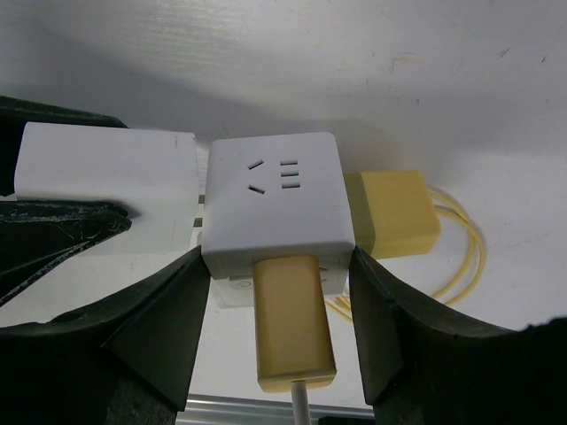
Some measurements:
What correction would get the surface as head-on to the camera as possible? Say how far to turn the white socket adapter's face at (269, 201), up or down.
turn it 34 degrees down
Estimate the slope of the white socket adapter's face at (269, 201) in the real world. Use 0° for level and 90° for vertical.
67 degrees
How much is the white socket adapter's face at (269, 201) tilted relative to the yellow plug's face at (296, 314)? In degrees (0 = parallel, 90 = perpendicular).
6 degrees
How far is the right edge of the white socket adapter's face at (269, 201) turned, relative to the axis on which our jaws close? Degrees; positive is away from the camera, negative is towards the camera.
-1
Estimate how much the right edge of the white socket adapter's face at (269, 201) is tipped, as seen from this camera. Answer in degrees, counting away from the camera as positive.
-6
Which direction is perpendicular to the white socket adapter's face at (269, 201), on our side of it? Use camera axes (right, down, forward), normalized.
(-0.05, -0.54, -0.84)
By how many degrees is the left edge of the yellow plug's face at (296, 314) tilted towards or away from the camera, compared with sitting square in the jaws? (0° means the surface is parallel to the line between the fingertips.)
0 degrees
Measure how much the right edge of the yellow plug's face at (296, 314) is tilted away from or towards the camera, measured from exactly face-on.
0 degrees
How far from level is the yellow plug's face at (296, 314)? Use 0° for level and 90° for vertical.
62 degrees
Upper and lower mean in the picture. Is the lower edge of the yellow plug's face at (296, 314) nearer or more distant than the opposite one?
nearer
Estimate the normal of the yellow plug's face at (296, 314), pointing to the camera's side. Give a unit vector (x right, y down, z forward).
(-0.03, -0.45, -0.89)
